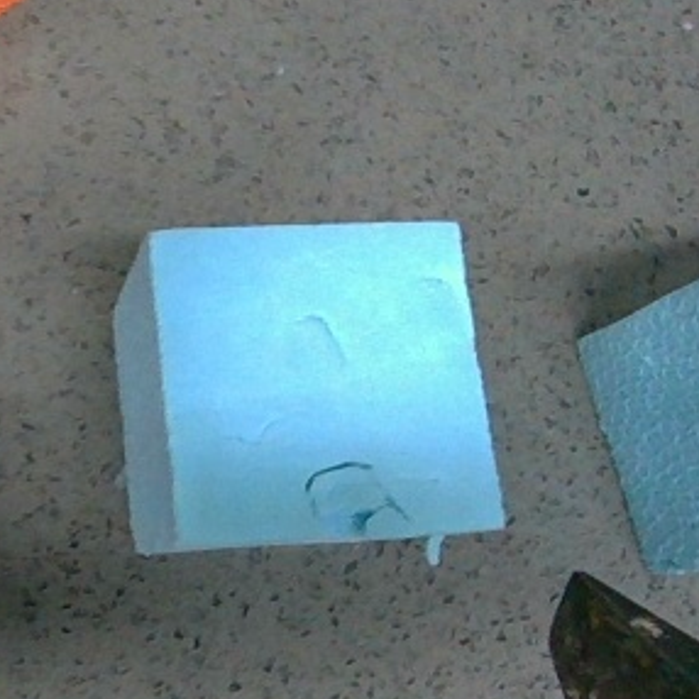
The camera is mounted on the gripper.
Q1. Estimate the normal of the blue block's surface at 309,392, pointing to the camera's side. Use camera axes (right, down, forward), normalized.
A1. (0.34, -0.27, -0.90)

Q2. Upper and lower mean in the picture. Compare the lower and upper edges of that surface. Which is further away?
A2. The upper edge.

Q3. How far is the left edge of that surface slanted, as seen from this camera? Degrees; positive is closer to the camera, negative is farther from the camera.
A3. 18

